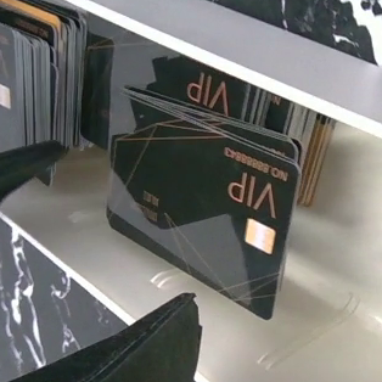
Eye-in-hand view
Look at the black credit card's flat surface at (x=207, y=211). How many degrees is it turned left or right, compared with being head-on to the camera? 47° left
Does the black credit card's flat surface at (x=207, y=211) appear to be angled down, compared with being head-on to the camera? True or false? True
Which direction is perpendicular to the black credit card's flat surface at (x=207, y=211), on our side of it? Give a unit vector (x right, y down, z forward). x=-0.74, y=0.15, z=-0.66
